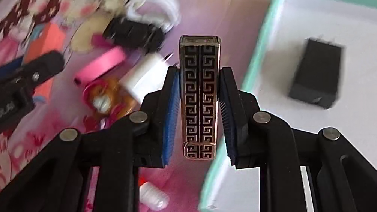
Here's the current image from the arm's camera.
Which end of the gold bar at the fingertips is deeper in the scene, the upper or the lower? Lower
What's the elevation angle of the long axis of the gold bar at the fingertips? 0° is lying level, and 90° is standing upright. 54 degrees
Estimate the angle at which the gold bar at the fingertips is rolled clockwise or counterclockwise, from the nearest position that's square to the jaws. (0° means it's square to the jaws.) Counterclockwise by 1 degree
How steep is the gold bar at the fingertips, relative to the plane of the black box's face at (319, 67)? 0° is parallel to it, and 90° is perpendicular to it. 57 degrees
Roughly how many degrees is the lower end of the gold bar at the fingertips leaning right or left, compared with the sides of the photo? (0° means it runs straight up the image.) 0 degrees
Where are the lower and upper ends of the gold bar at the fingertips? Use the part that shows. (199, 159) and (198, 36)
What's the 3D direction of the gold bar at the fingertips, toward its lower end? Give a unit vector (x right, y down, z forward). [0.03, 0.82, 0.57]
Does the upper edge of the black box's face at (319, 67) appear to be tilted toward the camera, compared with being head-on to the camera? No
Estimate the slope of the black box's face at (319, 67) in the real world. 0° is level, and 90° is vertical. 4 degrees
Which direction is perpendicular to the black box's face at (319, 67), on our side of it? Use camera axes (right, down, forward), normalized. [-0.23, -0.39, -0.89]
